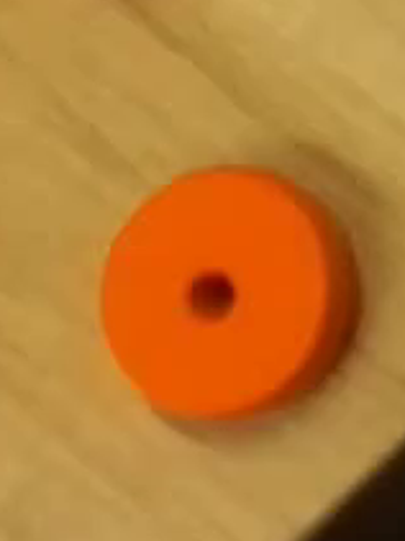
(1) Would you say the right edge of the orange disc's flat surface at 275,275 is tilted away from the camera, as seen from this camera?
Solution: nope
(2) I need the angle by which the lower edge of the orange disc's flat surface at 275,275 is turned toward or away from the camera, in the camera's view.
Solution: toward the camera by 1°
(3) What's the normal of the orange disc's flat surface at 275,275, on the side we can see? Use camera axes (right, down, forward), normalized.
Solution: x=-0.41, y=-0.02, z=-0.91
